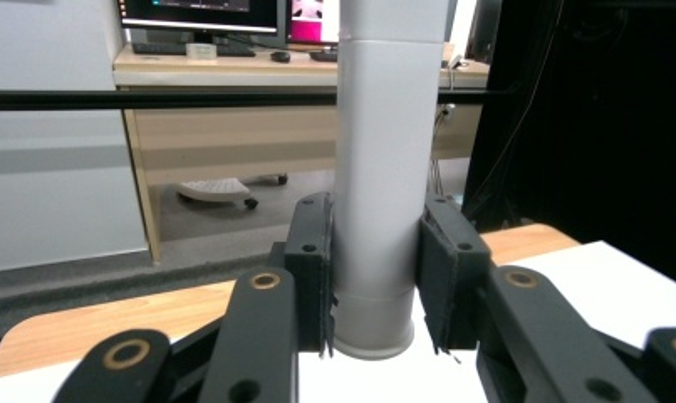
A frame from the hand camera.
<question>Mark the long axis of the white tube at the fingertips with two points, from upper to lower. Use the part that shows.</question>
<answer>[396, 0] and [365, 358]</answer>
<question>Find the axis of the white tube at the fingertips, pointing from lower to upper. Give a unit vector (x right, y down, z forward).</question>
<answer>[0.05, -0.96, -0.26]</answer>
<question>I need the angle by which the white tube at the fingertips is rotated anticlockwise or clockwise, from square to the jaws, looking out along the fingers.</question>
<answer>Clockwise by 3 degrees</answer>
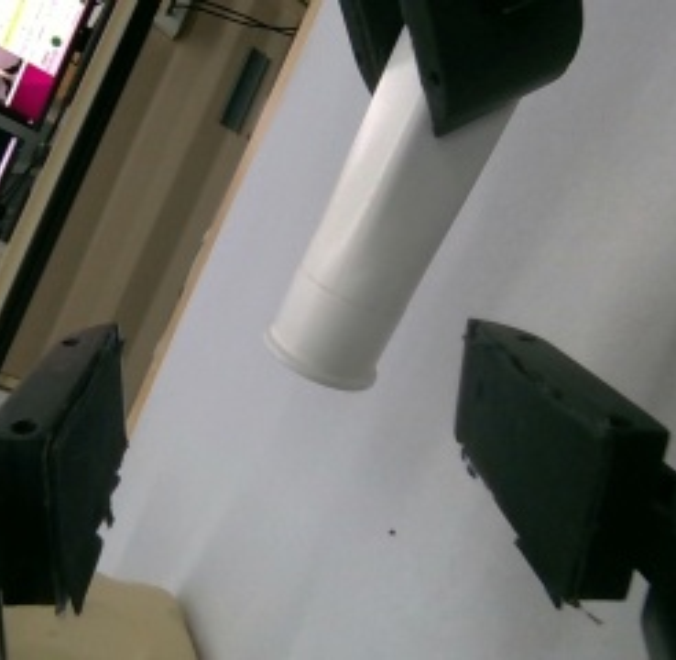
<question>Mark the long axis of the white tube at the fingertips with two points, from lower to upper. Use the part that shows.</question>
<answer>[308, 377] and [458, 50]</answer>
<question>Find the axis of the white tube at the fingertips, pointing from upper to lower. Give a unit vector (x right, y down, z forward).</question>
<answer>[-0.40, 0.87, 0.29]</answer>
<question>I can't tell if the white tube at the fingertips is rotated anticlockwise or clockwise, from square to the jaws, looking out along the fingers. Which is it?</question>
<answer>Clockwise</answer>
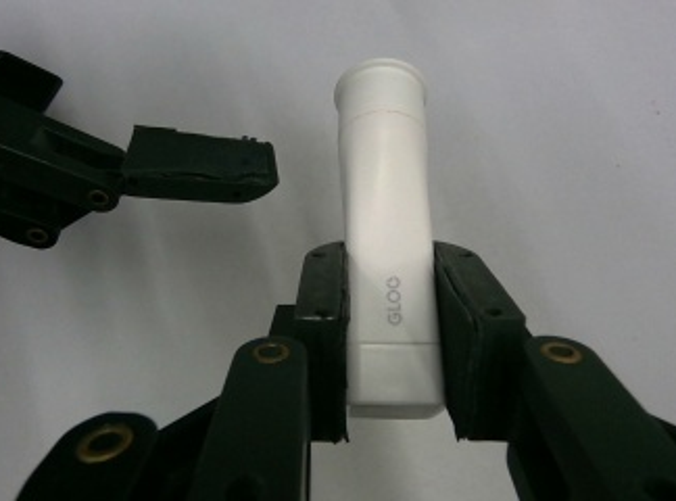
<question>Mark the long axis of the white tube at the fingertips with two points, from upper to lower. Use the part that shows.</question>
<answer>[377, 59] and [399, 417]</answer>
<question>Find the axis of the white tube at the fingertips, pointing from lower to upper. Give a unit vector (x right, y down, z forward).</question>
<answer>[-0.01, -0.92, 0.39]</answer>
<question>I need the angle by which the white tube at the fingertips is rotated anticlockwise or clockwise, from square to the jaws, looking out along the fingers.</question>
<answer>Anticlockwise by 2 degrees</answer>
